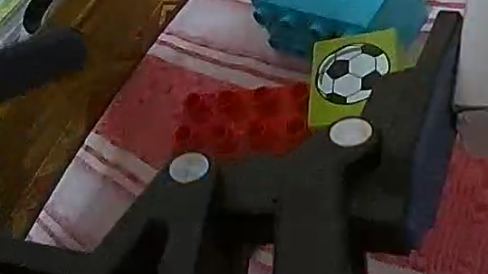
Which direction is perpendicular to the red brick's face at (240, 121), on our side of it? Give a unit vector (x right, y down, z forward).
[-0.44, -0.53, -0.72]

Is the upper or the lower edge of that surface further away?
Upper

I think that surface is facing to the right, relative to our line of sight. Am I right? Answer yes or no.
No

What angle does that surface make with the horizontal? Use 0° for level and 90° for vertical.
2°

